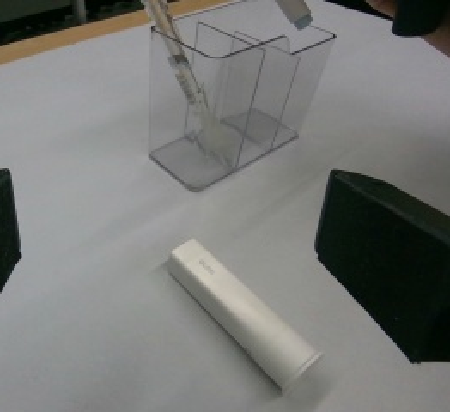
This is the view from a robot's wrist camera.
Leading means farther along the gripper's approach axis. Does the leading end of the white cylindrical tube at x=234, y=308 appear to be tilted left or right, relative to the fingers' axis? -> left
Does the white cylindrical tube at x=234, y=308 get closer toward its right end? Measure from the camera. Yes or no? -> yes
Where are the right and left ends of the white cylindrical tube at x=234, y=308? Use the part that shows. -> x=304, y=373 and x=173, y=252
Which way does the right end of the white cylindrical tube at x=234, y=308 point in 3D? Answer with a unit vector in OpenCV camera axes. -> x=0.72, y=0.53, z=-0.45
